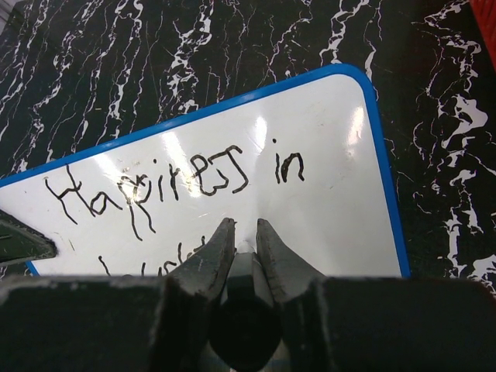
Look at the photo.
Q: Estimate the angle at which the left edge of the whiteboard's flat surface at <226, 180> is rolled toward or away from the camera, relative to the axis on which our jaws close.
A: 10 deg away from the camera
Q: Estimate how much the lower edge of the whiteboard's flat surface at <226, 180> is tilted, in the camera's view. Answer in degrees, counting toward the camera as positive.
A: -18
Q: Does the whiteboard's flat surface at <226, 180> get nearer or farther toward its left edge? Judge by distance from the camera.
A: farther
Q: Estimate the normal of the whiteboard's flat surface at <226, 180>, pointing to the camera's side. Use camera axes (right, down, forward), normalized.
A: [-0.18, 0.31, -0.93]
